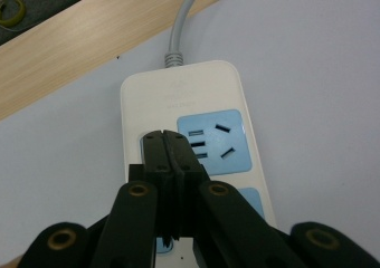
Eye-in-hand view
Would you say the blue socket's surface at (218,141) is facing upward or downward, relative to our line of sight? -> up
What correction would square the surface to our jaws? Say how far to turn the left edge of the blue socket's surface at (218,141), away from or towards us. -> turn it towards us by 10 degrees
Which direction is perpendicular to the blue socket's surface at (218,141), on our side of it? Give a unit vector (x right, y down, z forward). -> (0.00, -0.31, -0.95)
